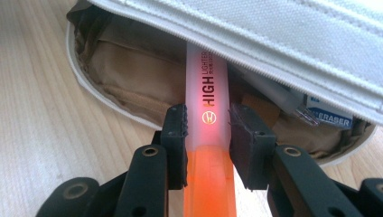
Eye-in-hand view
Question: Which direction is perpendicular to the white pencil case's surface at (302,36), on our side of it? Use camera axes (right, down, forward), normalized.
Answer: (-0.26, 0.34, -0.90)

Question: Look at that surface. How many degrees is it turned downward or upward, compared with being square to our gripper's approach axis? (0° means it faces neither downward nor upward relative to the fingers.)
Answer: 3 degrees downward

